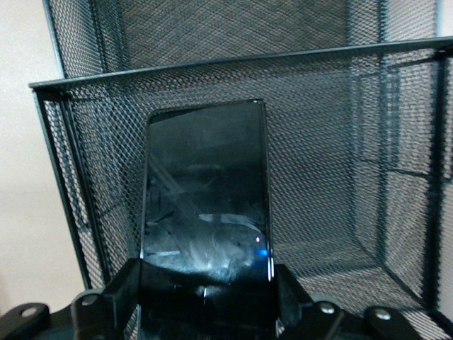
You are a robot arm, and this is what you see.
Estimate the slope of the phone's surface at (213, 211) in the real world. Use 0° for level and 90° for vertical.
26°.
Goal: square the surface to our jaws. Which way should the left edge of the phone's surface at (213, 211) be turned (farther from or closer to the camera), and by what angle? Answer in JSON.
{"turn": "closer", "degrees": 7}
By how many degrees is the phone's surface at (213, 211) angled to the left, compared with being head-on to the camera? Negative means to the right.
10
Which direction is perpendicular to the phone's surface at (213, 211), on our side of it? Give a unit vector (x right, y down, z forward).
[-0.12, -0.25, -0.96]
